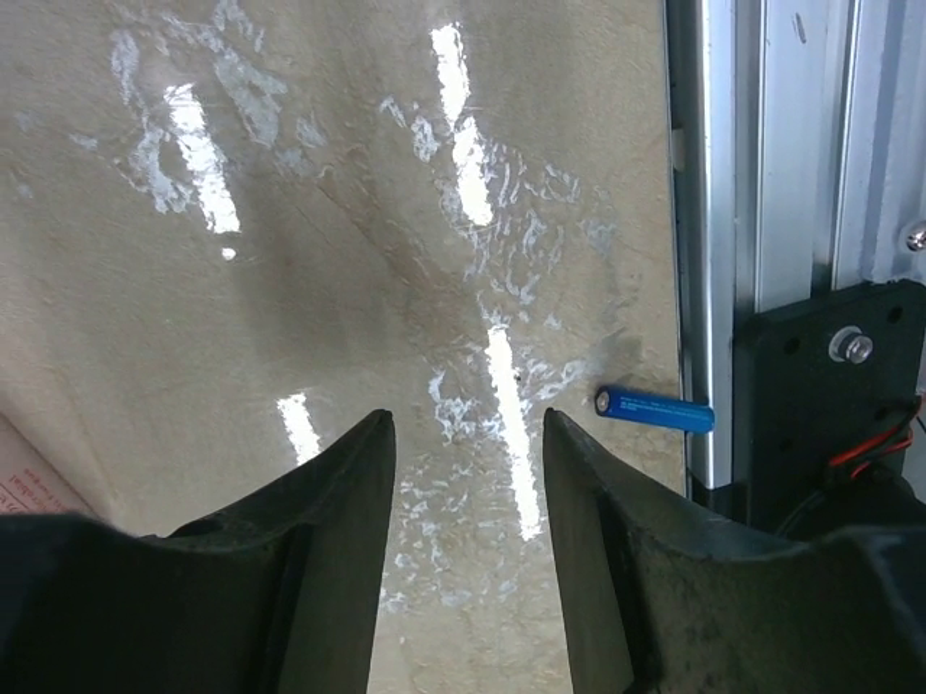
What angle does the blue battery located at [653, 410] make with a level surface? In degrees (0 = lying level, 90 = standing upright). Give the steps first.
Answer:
Ends: right [714, 422]; left [595, 399]
Axis, left to right (right, down, forward): x=0.94, y=0.20, z=0.27
Up: x=0.23, y=0.36, z=-0.90
Result: 2 degrees
